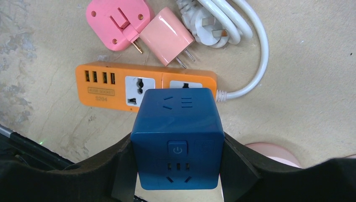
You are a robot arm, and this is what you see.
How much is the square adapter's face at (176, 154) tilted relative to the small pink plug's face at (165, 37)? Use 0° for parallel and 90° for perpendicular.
11°
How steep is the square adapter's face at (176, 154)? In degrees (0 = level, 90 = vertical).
12°
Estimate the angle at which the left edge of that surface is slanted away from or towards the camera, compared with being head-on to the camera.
away by 3°
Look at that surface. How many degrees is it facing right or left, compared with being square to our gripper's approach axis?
left by 1°
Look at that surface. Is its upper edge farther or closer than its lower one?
closer
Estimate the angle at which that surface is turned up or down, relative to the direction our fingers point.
up by 20°
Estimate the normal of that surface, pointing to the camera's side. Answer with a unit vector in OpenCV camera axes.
(-0.03, 0.43, -0.90)
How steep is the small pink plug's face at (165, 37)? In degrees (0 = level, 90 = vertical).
1°
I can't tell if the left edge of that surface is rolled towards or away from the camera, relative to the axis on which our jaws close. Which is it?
away
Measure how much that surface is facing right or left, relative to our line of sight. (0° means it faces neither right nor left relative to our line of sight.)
left by 14°
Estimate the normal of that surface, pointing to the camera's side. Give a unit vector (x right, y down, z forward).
(-0.18, 0.30, -0.94)
